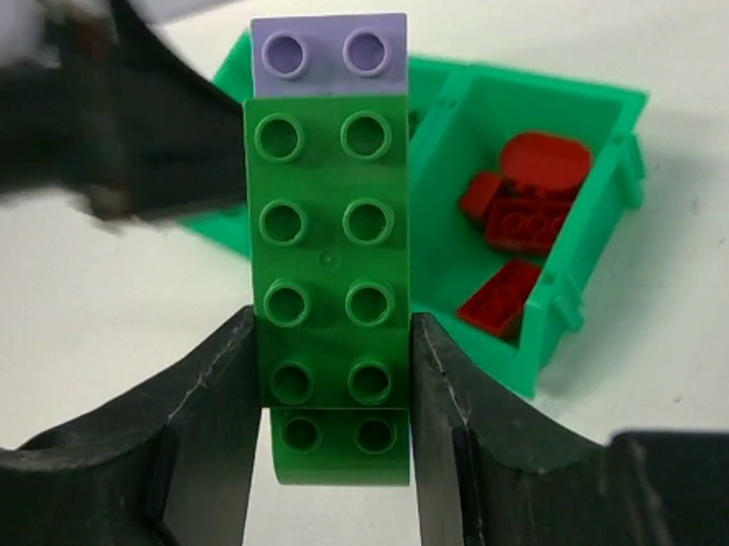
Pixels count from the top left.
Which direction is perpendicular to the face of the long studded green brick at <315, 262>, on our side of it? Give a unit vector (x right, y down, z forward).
[-0.02, 0.27, -0.96]

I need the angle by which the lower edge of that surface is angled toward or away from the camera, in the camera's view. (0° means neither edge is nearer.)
15 degrees away

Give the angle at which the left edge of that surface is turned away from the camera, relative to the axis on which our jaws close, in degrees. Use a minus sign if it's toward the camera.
1

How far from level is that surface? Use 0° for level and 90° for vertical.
49 degrees

